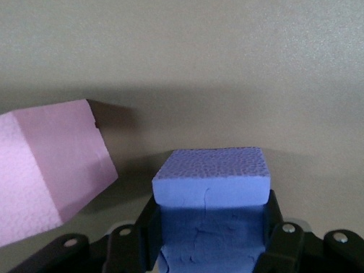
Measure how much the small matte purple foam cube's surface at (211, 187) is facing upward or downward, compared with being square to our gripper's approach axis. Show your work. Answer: Normal (right, down, forward): x=-0.19, y=0.24, z=-0.95
Fingers: x=0.16, y=-0.24, z=0.96
Result: 0°
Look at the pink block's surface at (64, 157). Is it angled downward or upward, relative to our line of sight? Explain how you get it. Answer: Normal (right, down, forward): x=0.91, y=-0.31, z=-0.27
Result: up
